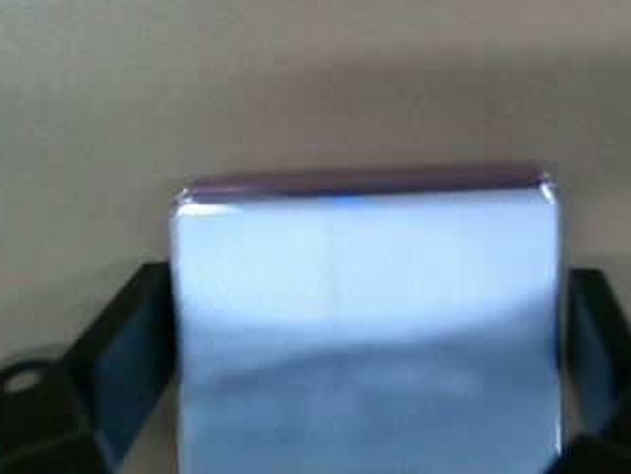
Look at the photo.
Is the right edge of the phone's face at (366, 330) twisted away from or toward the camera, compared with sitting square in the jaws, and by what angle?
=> away from the camera by 6 degrees
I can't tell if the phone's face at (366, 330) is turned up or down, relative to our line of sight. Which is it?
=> down
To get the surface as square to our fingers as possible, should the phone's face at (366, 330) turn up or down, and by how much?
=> turn it down by 6 degrees
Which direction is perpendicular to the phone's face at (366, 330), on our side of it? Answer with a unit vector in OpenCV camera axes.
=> x=-0.04, y=0.28, z=-0.96
